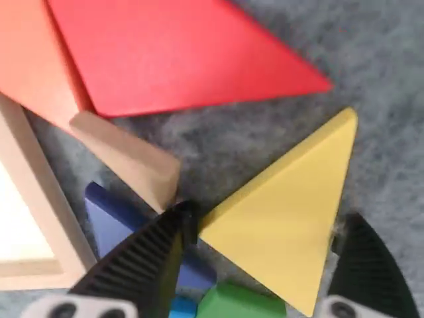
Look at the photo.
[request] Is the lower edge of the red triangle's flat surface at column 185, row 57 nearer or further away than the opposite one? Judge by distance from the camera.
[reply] Further away
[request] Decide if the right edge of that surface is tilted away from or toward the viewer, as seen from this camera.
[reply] Toward the viewer
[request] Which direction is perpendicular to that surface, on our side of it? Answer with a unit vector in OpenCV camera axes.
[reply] [-0.12, 0.53, -0.84]
